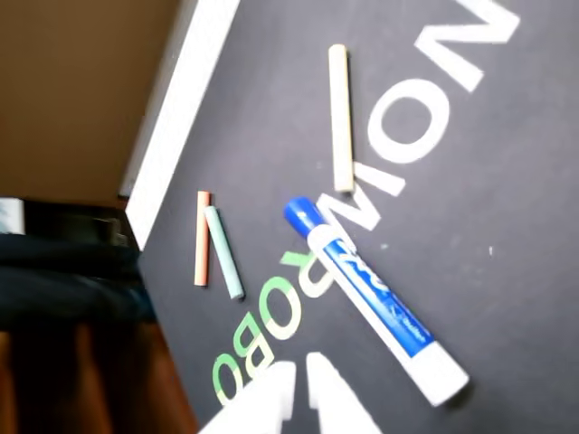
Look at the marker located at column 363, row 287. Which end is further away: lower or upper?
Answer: Upper.
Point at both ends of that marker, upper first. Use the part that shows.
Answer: column 290, row 201 and column 453, row 395
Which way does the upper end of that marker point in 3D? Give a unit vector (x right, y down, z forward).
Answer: [-0.53, -0.66, 0.54]
